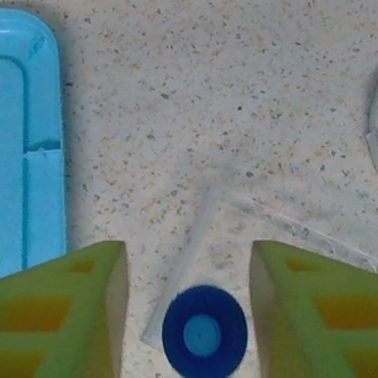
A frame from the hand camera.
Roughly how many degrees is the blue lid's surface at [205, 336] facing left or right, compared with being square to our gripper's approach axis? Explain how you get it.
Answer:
Normal (right, down, forward): x=-0.06, y=-0.11, z=-0.99
Fingers: x=-0.01, y=-0.62, z=0.79
Result: 5 degrees left
